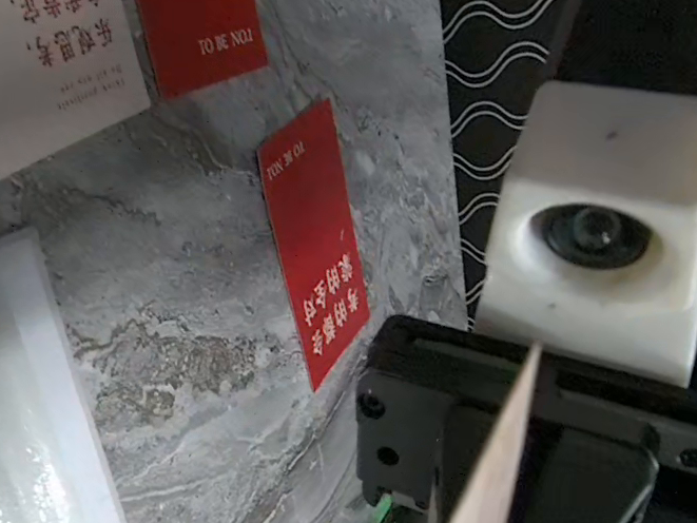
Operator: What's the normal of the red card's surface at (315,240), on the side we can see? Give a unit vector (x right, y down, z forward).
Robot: (0.90, -0.05, -0.43)
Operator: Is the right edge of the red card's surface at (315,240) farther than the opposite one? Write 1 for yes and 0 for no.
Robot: 1
